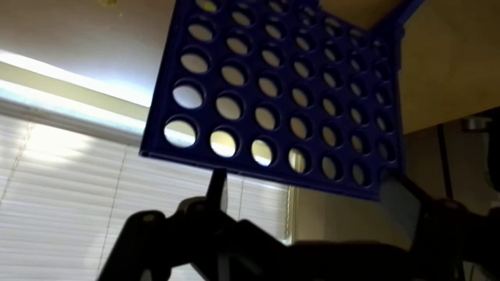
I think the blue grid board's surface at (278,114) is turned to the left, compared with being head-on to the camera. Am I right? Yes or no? No.
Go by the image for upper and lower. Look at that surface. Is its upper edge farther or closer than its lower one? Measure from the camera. Farther.
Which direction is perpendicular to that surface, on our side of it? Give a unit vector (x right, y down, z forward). [0.40, -0.29, -0.87]
